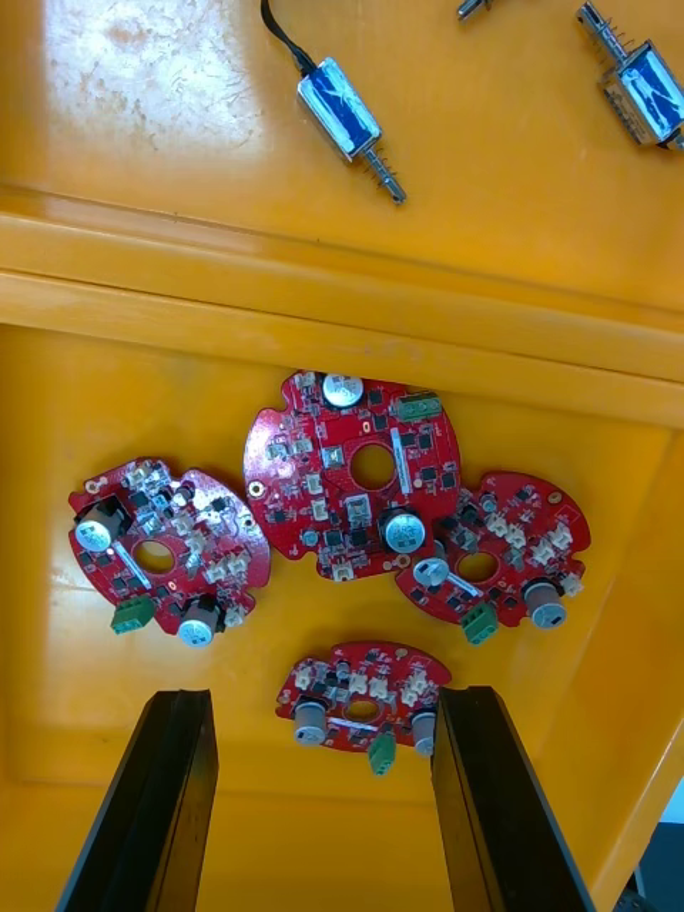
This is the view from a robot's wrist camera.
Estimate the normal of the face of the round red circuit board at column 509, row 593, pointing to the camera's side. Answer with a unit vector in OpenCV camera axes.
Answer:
(-0.02, 0.49, -0.87)
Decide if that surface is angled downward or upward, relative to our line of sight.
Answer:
Downward.
